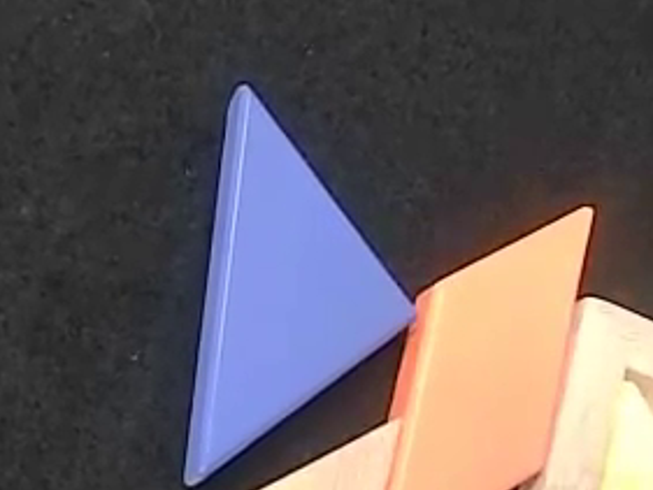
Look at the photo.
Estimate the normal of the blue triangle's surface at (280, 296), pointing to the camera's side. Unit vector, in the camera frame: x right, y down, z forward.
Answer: x=0.40, y=-0.32, z=-0.86
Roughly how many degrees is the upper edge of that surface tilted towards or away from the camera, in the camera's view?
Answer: 17° away.
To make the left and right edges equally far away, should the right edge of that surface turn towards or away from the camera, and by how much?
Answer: Turn it 22° towards the camera.
